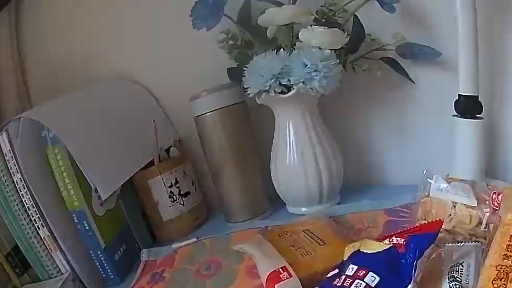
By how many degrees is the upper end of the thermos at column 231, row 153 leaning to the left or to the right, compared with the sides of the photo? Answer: To the left by 13°.
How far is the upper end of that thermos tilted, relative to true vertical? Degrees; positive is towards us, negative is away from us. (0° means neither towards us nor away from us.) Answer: 1
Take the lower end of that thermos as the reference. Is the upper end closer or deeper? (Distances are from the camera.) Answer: Closer.
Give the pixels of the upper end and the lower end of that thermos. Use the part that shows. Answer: column 217, row 86 and column 248, row 220
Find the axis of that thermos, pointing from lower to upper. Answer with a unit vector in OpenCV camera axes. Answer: [-0.22, -0.96, -0.18]
